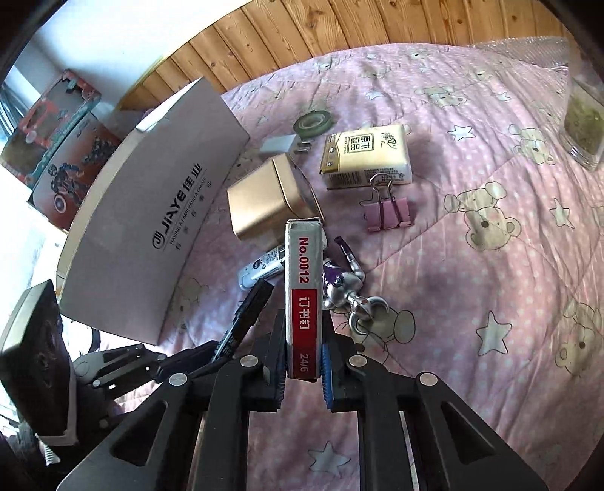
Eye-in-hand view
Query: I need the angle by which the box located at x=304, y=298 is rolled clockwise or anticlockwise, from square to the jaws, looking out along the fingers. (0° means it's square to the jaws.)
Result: Clockwise by 1°
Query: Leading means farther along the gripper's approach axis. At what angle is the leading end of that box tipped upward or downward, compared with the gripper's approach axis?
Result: Upward by 74°
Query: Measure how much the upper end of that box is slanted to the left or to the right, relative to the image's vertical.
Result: To the right by 1°
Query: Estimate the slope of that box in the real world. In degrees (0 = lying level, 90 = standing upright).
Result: 23°
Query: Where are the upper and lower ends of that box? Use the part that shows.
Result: x=305, y=218 and x=302, y=379
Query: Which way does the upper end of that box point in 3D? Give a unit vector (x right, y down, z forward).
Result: [0.01, -1.00, 0.06]
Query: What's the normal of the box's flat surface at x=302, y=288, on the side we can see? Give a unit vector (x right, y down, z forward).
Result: [-0.01, -0.06, -1.00]
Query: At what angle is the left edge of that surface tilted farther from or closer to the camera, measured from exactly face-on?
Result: 0°
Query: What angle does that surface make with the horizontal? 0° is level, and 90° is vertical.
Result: 34°
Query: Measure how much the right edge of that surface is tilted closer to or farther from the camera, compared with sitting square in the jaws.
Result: Closer to the camera by 1°
